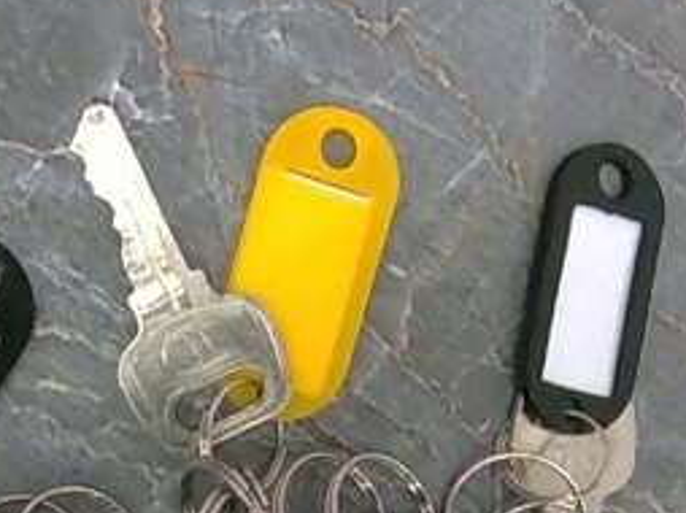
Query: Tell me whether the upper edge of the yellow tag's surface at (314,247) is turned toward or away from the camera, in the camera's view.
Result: Away.
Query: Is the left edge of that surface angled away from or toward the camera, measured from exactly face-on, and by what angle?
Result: 16 degrees toward.
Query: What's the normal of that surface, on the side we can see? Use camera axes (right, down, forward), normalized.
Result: [0.29, -0.15, -0.94]
